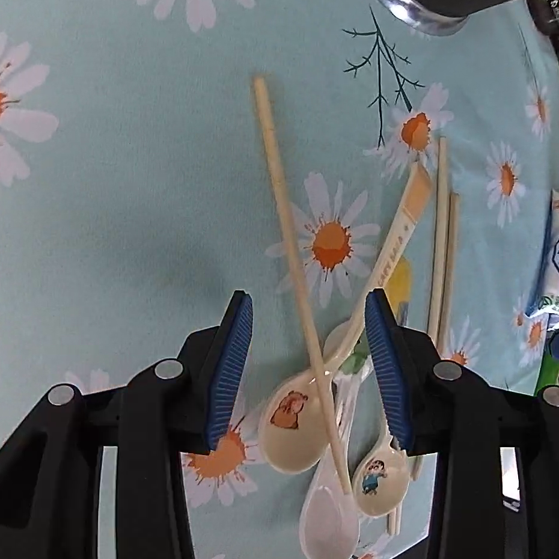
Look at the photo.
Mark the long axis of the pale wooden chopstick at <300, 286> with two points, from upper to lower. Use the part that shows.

<257, 75> and <348, 493>

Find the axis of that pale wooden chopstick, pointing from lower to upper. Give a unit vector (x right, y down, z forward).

[-0.21, -0.94, -0.26]

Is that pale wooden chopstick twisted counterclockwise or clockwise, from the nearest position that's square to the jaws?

CCW

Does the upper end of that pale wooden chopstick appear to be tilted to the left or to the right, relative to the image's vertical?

left

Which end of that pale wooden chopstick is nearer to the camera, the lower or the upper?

upper

